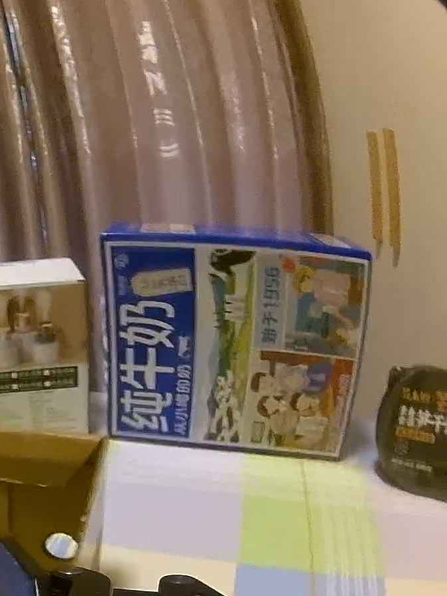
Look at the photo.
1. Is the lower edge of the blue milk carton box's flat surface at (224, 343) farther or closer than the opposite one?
farther
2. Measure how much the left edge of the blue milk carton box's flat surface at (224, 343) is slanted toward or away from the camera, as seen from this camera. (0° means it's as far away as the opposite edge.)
toward the camera by 5 deg
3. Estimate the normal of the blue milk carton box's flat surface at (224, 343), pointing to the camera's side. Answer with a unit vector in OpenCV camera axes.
x=0.09, y=0.26, z=-0.96
